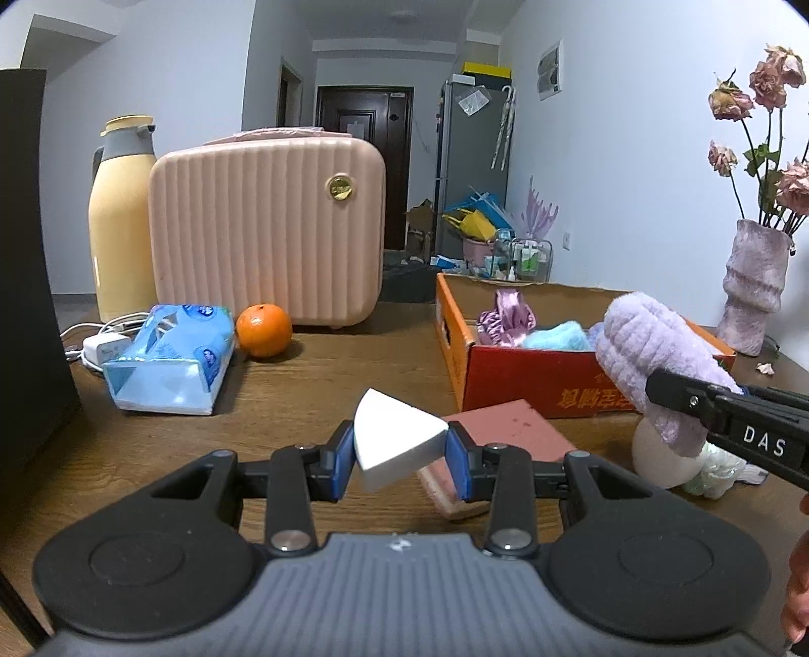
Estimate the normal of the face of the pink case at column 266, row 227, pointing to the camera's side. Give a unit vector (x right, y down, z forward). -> x=0.06, y=0.38, z=-0.92
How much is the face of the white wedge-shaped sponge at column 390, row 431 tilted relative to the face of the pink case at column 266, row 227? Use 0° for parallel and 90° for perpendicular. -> 86 degrees
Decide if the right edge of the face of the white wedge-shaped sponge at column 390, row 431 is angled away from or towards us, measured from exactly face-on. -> towards
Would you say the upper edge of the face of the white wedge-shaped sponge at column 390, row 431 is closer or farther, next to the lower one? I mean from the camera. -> farther
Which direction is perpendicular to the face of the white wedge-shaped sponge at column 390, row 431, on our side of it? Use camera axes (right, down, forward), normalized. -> x=-0.10, y=-0.89, z=-0.45
